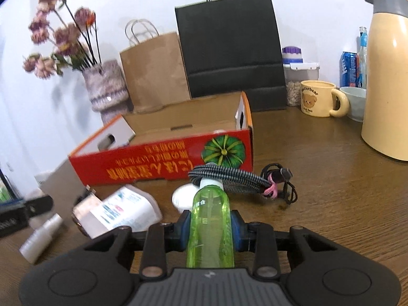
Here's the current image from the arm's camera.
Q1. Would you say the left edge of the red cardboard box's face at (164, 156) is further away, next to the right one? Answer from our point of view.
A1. yes

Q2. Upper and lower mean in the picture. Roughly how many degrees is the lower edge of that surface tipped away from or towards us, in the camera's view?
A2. 35° away

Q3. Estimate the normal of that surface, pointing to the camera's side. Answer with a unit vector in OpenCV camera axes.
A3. x=-0.12, y=0.54, z=-0.83

